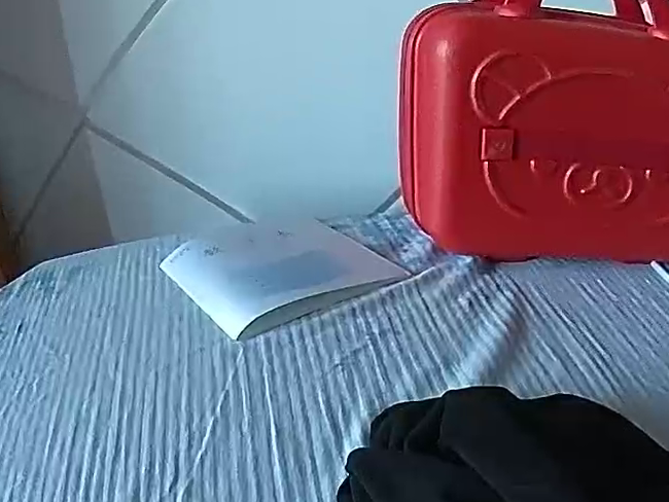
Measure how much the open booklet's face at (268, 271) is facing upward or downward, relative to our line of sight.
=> Up by 64°
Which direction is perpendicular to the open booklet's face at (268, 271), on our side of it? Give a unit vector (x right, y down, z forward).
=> [0.00, -0.91, -0.41]
